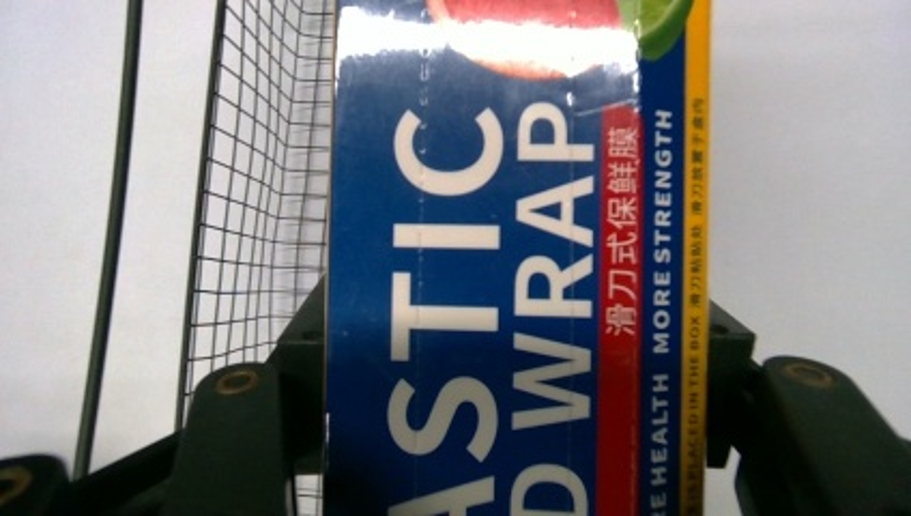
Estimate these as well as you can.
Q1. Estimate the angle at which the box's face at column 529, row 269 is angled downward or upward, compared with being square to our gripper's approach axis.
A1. Upward by 16°.

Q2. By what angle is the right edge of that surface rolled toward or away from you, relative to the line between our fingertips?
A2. Toward me by 4°.

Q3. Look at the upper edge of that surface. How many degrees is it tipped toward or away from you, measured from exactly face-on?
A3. Toward me by 3°.

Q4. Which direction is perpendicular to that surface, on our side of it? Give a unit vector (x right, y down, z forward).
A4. x=-0.06, y=0.03, z=-1.00

